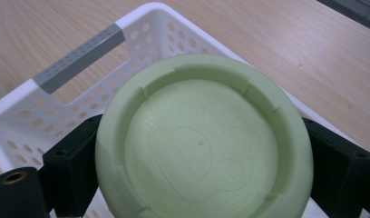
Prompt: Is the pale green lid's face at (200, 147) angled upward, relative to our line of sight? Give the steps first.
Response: Normal (right, down, forward): x=0.05, y=-0.40, z=-0.92
Result: yes

